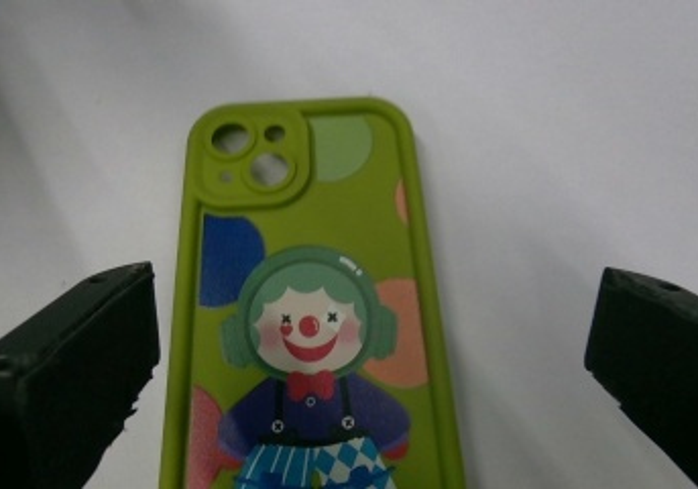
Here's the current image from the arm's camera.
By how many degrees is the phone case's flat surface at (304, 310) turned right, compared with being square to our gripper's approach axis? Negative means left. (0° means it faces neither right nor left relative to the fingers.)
-3

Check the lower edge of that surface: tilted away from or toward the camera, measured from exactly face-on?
Toward.

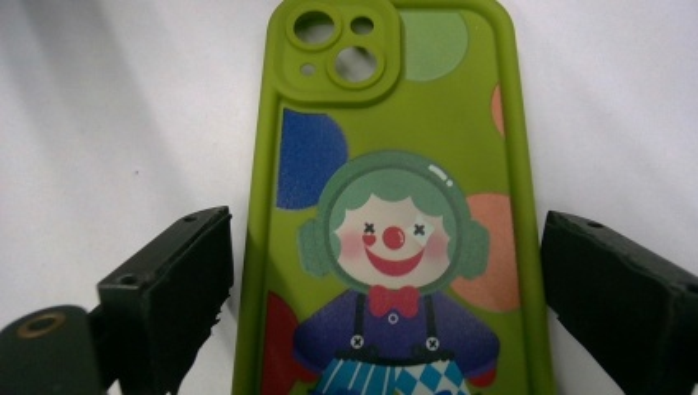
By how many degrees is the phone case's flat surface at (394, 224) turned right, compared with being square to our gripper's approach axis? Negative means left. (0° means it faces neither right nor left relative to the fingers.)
-3

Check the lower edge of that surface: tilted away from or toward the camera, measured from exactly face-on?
Toward.

